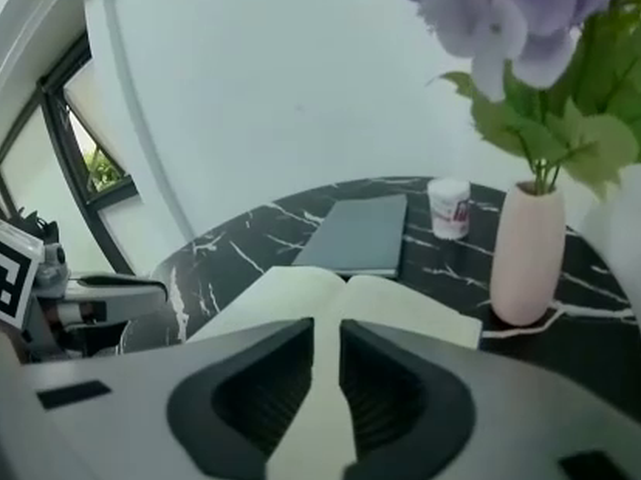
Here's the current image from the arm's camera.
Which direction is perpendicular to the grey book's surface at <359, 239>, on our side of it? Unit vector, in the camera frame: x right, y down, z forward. (-0.25, -0.83, -0.50)
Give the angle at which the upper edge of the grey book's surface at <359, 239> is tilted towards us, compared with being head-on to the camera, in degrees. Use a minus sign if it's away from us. -57
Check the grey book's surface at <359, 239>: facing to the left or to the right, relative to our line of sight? Left.
